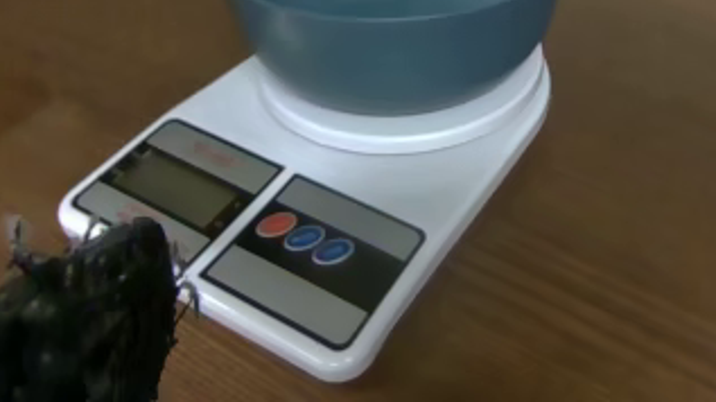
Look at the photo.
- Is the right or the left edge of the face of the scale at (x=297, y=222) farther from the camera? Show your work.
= Normal (right, down, forward): (-0.13, -0.63, -0.76)
Result: left
